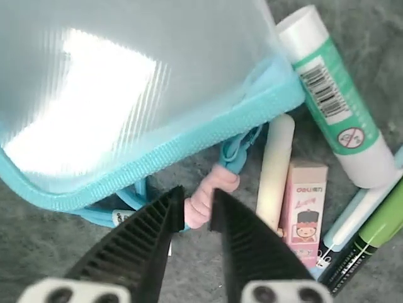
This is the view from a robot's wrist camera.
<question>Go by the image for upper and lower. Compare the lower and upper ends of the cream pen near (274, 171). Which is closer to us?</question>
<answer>upper</answer>
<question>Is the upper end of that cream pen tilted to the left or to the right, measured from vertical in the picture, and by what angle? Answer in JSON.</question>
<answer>{"direction": "right", "degrees": 9}</answer>
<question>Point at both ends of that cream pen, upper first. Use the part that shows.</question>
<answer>(284, 114) and (265, 228)</answer>
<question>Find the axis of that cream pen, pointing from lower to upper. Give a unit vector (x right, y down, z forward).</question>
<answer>x=0.07, y=-0.94, z=-0.32</answer>
